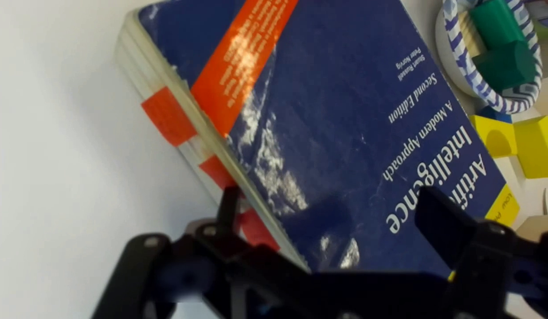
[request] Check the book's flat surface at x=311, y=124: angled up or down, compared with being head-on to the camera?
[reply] up
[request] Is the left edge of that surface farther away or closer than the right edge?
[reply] closer
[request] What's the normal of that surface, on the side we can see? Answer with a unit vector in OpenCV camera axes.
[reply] x=0.50, y=-0.13, z=-0.86
